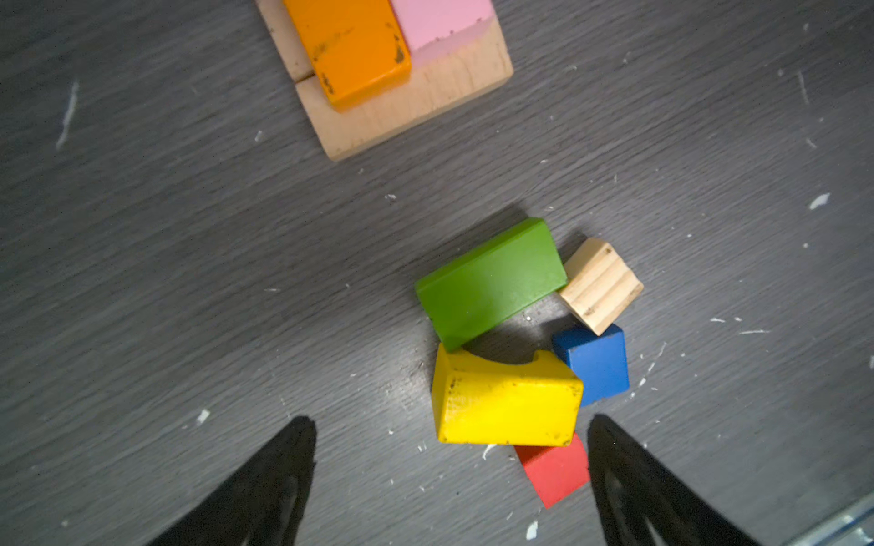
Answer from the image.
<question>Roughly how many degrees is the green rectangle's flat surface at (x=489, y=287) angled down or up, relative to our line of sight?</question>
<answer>17 degrees down</answer>
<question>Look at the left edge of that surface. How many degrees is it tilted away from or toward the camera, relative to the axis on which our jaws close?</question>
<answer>8 degrees toward</answer>
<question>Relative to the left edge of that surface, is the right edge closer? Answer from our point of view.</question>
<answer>No</answer>
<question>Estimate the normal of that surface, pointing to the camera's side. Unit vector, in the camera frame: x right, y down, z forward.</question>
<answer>x=0.12, y=0.24, z=-0.96</answer>
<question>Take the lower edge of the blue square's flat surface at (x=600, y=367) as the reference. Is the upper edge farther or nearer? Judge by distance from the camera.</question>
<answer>Nearer</answer>
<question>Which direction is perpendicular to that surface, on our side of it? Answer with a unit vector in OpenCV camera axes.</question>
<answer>x=0.06, y=0.23, z=-0.97</answer>
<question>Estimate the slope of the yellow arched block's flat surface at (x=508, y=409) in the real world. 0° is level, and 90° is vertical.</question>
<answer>0 degrees</answer>
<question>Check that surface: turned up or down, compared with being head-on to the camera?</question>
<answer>Down</answer>
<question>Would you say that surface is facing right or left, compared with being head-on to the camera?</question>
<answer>Right</answer>
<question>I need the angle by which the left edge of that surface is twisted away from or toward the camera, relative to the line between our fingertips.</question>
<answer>9 degrees toward</answer>
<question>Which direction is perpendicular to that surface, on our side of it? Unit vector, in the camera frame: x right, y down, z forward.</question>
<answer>x=0.13, y=0.22, z=-0.97</answer>
